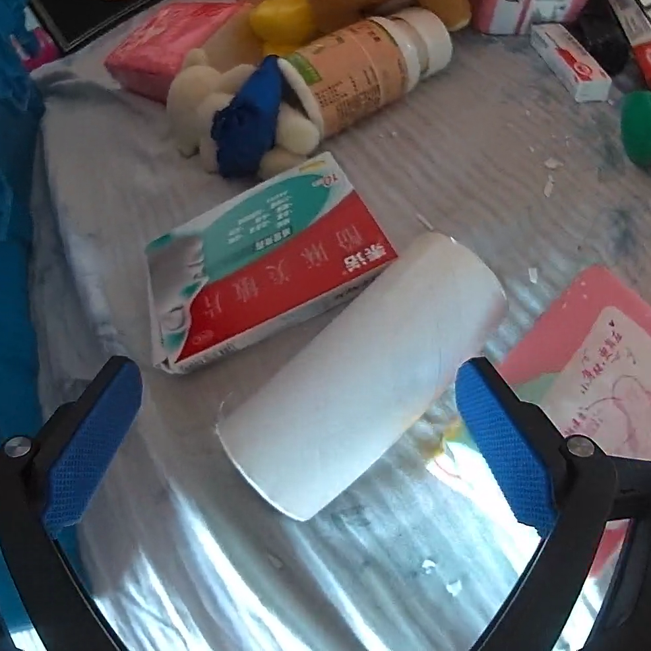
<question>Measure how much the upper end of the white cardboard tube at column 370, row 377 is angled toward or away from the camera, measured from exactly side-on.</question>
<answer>7° away from the camera</answer>
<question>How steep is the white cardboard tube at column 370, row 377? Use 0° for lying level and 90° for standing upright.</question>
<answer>0°</answer>
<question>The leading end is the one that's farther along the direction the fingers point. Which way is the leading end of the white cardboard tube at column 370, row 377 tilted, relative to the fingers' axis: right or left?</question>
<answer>right</answer>
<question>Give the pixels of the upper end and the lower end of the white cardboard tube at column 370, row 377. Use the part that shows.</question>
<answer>column 478, row 257 and column 251, row 485</answer>
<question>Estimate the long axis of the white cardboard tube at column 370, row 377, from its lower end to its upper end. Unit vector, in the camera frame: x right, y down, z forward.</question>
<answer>(0.71, -0.69, 0.12)</answer>
